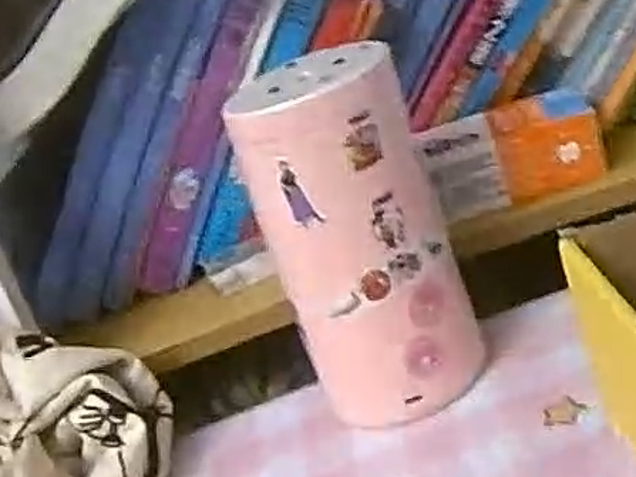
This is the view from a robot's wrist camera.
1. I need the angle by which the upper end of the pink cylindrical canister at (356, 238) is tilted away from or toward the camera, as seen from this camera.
21° toward the camera
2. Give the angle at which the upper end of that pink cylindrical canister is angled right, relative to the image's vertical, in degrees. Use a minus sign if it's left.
-18
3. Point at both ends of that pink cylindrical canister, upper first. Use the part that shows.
(302, 57) and (421, 417)
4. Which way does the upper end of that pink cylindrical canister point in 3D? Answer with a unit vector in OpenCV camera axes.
[-0.33, -0.88, -0.34]
